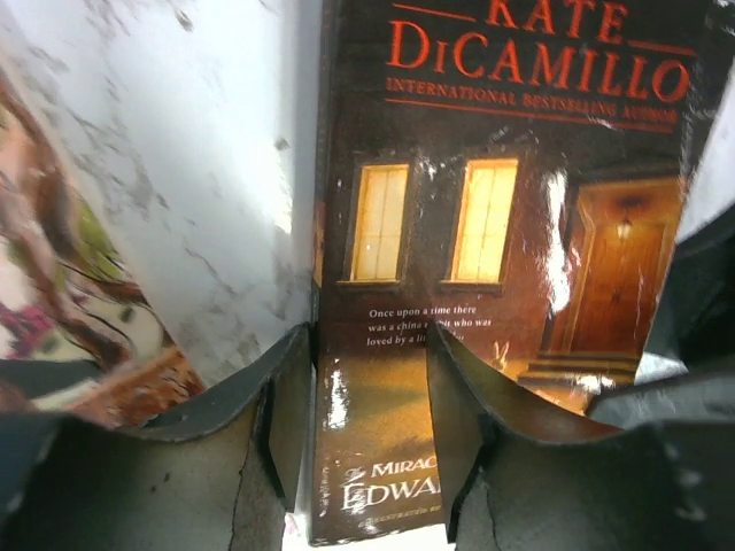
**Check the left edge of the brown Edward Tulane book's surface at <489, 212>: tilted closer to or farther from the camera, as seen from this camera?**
closer

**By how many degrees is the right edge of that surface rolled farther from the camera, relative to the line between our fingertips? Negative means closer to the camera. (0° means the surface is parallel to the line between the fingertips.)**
15

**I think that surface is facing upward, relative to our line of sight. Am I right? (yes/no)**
no

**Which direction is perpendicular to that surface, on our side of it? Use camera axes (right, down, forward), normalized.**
(0.23, 0.32, -0.92)

